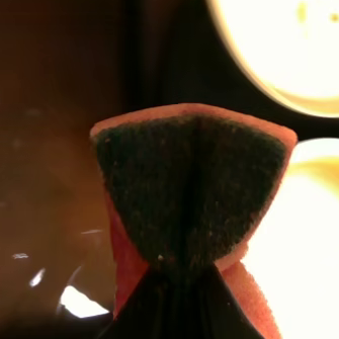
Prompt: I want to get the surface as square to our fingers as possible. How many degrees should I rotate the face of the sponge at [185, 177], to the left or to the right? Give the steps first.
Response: Normal (right, down, forward): [0.05, -0.06, -1.00]
Fingers: [0.03, -0.47, 0.88]
Result: Turn it 6° to the left.

